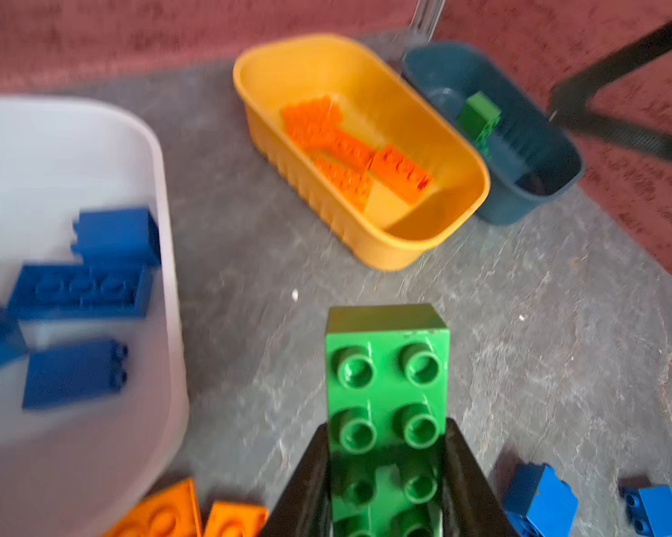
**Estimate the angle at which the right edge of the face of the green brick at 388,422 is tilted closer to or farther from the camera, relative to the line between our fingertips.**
farther from the camera by 4 deg

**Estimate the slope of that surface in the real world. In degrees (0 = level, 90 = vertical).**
40 deg

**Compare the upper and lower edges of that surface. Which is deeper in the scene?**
the lower edge

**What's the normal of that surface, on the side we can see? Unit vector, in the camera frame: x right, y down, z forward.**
(-0.07, 0.17, -0.98)

